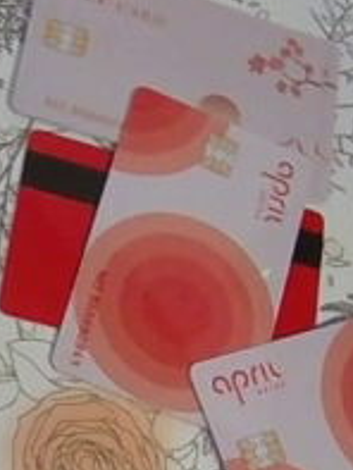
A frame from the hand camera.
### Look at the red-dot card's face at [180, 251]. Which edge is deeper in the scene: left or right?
the right edge

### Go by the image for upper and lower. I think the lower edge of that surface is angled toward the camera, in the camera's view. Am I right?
yes

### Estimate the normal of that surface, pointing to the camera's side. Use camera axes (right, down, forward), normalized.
x=0.38, y=-0.42, z=-0.83

